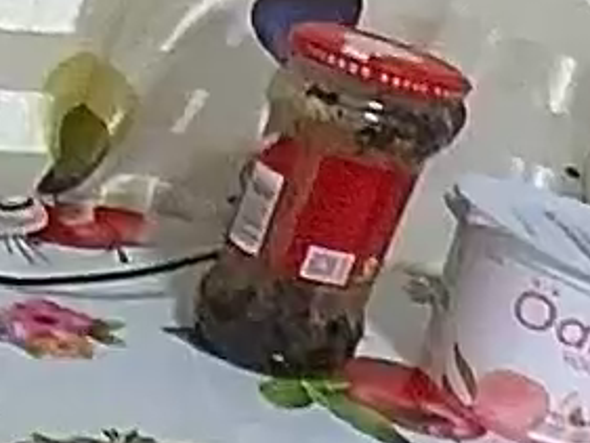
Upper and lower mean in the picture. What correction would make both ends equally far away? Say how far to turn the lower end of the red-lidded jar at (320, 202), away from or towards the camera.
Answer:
turn it towards the camera by 17 deg
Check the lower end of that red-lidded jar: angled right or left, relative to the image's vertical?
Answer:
left
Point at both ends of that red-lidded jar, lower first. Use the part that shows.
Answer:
(259, 372) and (384, 36)
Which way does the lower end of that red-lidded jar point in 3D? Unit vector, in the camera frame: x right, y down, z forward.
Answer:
[-0.29, 0.91, 0.30]
